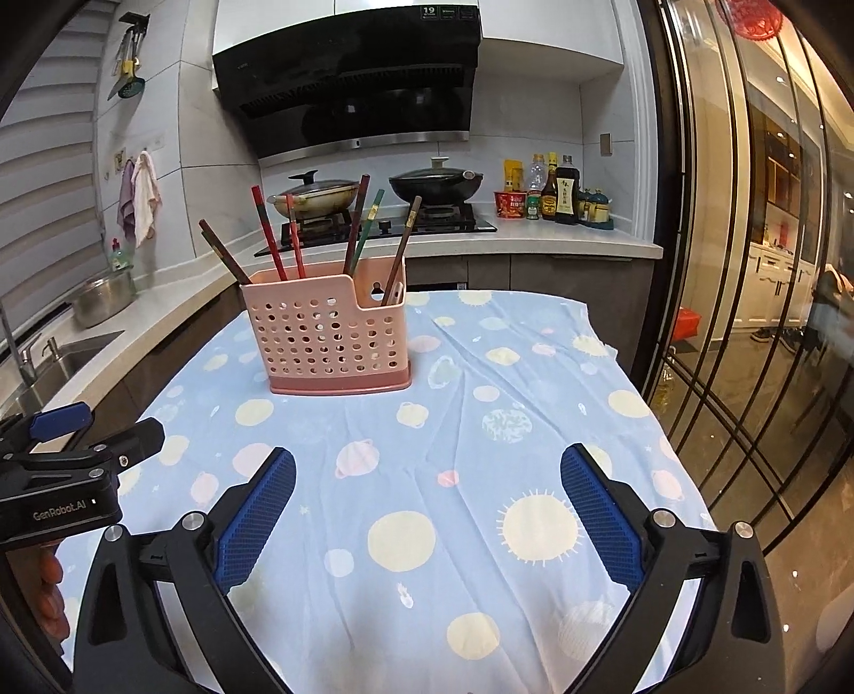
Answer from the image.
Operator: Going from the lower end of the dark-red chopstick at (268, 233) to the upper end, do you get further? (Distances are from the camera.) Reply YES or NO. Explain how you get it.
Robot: Ends: upper (254, 185); lower (284, 281)
Axis, lower to upper (right, down, forward): [-0.15, -0.81, -0.57]
Result: NO
